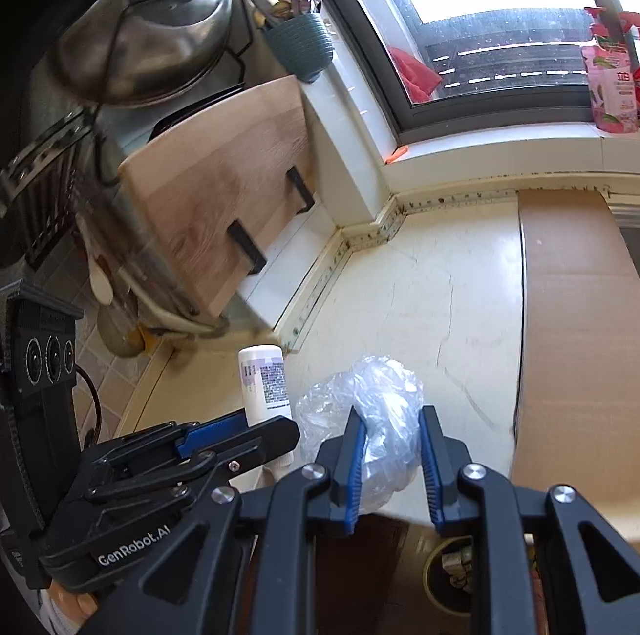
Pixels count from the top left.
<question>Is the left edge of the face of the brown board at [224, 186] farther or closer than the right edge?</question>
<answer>Closer.</answer>
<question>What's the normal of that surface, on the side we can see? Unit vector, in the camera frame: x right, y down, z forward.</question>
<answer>[0.89, 0.21, -0.41]</answer>
